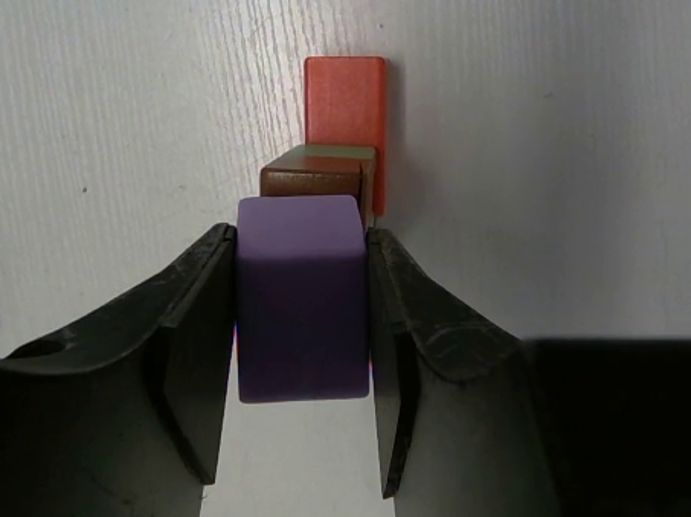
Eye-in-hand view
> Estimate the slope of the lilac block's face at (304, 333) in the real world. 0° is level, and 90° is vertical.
13°
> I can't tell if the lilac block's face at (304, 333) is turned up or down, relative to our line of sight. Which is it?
down
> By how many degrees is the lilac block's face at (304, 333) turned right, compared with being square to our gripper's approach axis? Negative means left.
8
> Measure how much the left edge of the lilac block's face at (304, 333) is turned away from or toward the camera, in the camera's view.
4° toward
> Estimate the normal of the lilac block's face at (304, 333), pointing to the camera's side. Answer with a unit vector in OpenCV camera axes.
x=0.12, y=0.33, z=-0.94
